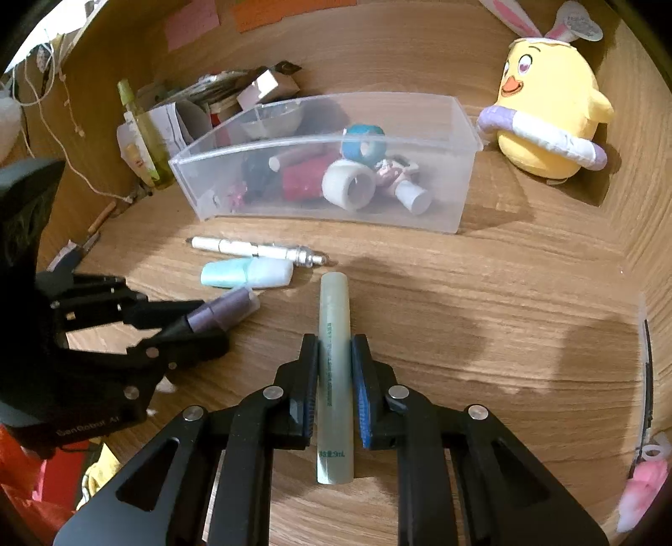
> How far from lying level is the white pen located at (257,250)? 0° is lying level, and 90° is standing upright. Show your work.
Ends: right (328,260); left (186,241)
Axis, left to right (right, down, forward): [0.94, 0.15, -0.32]
Up: [-0.15, -0.65, -0.75]
Result: 0 degrees
